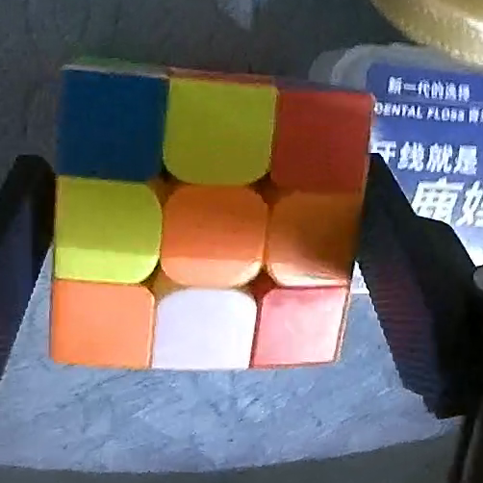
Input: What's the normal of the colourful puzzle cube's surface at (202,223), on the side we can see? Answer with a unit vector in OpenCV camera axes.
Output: x=0.20, y=0.32, z=-0.93
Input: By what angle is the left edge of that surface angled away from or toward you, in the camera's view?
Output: toward by 8 deg
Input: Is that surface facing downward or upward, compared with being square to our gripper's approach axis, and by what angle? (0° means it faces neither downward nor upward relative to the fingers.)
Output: up by 18 deg
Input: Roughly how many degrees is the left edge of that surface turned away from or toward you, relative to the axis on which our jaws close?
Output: toward by 6 deg
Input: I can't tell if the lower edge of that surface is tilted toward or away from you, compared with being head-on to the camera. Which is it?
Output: away
